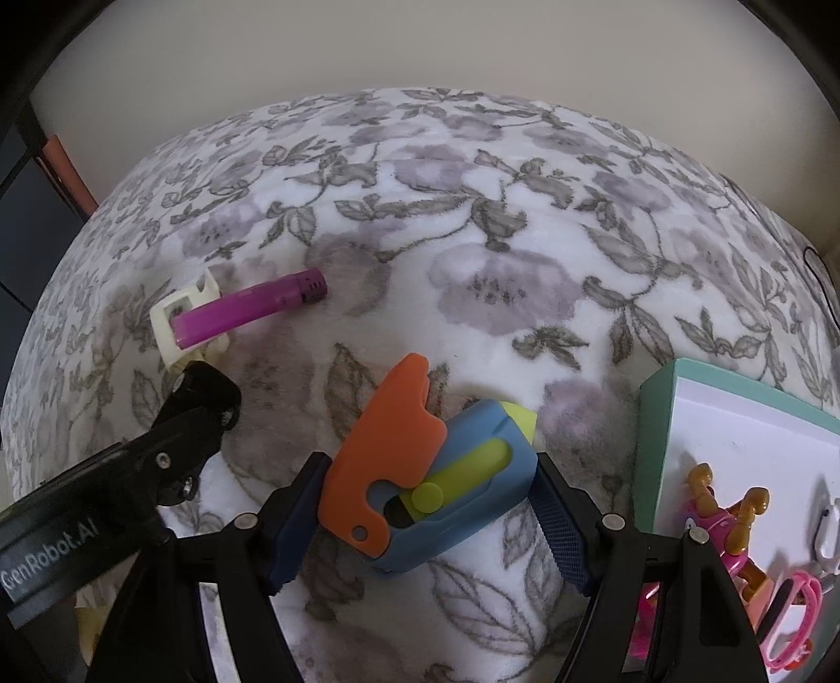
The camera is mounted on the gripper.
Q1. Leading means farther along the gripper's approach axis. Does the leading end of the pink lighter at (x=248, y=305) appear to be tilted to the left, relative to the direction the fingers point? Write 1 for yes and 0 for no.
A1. 0

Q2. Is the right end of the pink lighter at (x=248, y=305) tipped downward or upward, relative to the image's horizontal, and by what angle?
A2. 21° up

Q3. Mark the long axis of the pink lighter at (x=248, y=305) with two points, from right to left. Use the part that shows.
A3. (x=325, y=279) and (x=174, y=336)

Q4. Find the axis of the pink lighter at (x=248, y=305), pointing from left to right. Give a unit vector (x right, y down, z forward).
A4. [0.81, -0.33, 0.49]

